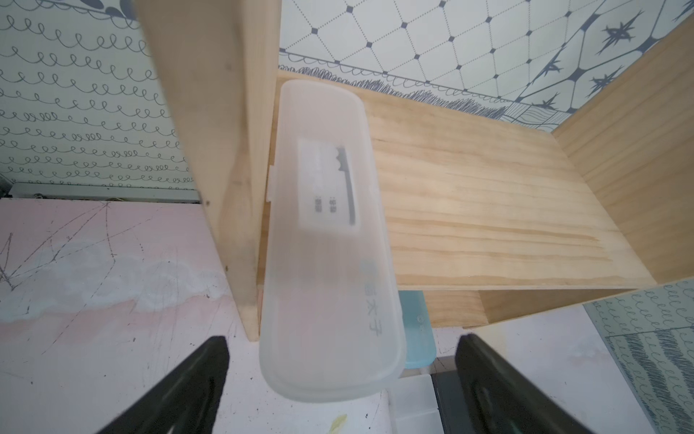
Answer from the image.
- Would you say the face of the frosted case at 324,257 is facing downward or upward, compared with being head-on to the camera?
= Up
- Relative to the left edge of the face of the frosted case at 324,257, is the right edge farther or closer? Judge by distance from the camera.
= Farther
